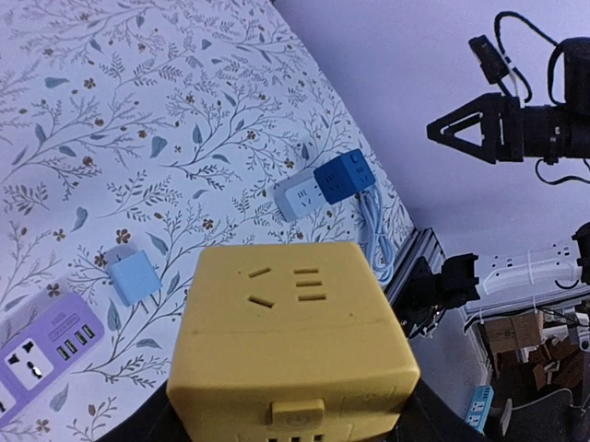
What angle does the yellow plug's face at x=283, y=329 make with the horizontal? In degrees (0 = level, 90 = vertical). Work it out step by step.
Normal (right, down, forward): x=0.00, y=-0.88, z=-0.48
Up: x=0.63, y=-0.30, z=-0.72
Result: 53°

